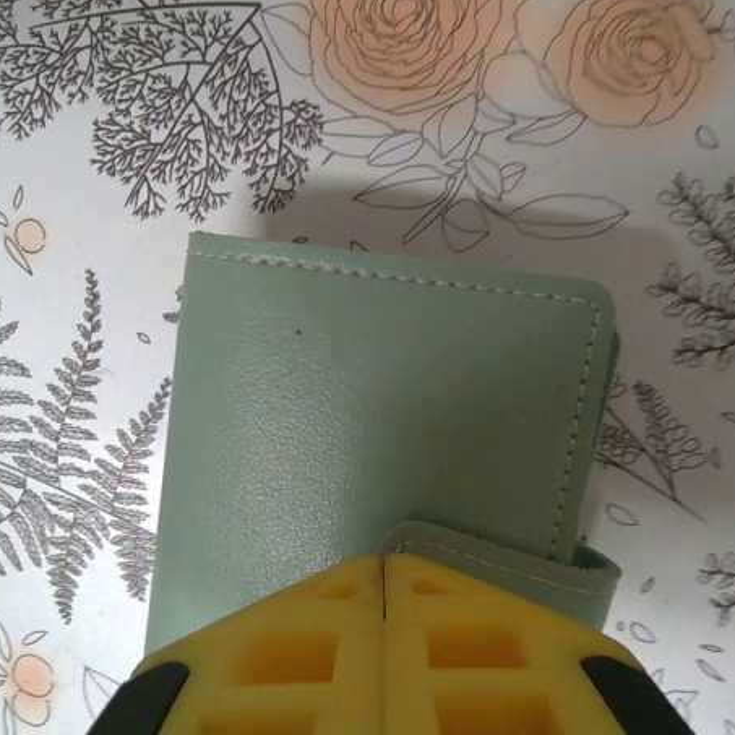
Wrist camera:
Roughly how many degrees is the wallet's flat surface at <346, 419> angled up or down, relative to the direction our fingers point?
Up by 19°
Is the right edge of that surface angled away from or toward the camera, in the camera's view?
Toward the camera
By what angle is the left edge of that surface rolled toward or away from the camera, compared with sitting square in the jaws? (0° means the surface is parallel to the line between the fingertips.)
Away from the camera by 11°
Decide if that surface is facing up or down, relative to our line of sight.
Down
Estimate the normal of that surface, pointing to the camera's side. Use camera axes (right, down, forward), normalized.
(-0.21, 0.13, -0.97)
